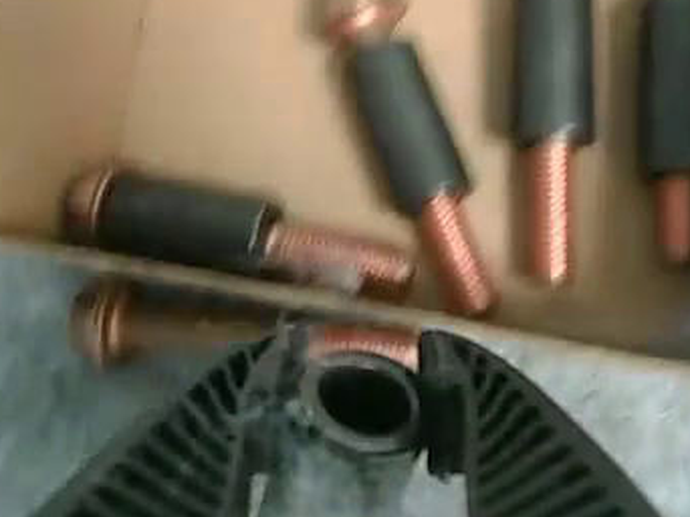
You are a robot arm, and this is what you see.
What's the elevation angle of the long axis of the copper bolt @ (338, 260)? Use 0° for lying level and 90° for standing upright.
5°.
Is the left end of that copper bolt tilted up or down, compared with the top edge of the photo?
Up.
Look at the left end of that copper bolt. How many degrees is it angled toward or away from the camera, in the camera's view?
13° away from the camera.
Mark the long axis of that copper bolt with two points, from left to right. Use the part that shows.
(264, 242) and (412, 277)
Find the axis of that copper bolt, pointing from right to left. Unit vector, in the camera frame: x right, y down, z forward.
(-0.95, -0.23, 0.21)
